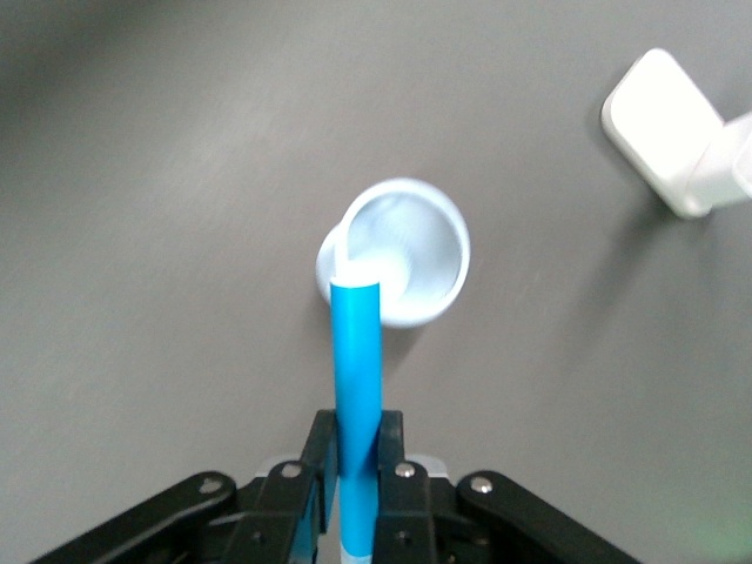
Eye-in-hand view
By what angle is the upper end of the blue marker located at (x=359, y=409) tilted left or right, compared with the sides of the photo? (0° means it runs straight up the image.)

0 deg

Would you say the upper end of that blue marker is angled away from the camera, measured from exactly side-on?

No

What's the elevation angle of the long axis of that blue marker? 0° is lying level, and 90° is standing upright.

17 deg

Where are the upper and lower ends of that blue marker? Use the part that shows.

(x=358, y=276) and (x=360, y=563)

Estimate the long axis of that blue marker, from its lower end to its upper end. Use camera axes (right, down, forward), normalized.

[0.01, -0.97, -0.22]

